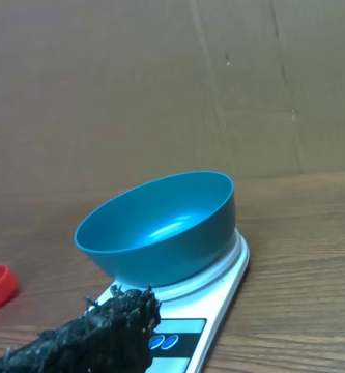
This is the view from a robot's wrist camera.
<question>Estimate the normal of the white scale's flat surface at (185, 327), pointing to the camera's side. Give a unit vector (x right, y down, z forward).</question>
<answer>(-0.35, -0.83, -0.43)</answer>
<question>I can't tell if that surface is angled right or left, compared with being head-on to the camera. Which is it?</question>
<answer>Left.</answer>
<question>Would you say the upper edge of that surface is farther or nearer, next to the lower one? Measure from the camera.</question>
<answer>Farther.</answer>
